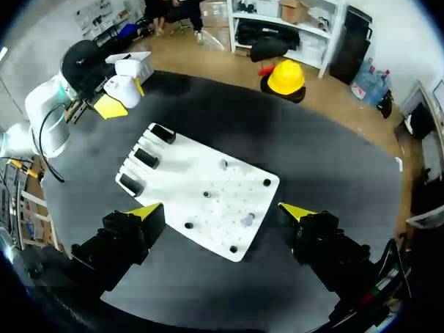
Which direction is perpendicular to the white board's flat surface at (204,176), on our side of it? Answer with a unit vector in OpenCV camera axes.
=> (-0.10, -0.34, -0.93)
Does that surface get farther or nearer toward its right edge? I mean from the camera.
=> nearer
